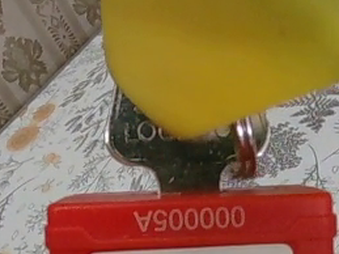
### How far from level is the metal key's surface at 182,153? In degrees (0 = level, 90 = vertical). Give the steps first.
Normal (right, down, forward): [-0.09, 0.13, -0.99]
Up: [-0.36, -0.72, -0.59]
Result: 58 degrees

